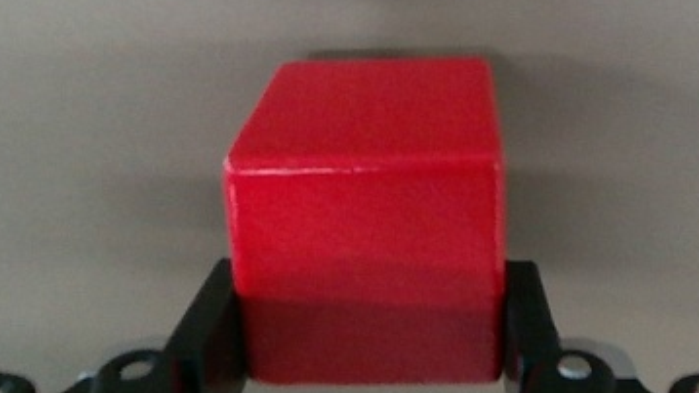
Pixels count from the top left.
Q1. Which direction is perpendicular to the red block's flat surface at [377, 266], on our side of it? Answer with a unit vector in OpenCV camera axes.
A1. x=-0.12, y=0.45, z=-0.89

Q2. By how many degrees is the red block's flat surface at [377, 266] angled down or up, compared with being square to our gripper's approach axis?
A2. Down by 8°.

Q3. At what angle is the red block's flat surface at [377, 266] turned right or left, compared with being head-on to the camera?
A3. Left by 6°.

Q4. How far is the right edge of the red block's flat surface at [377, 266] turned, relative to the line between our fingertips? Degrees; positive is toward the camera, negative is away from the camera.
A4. 2

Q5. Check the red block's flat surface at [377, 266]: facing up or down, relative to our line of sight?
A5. Down.

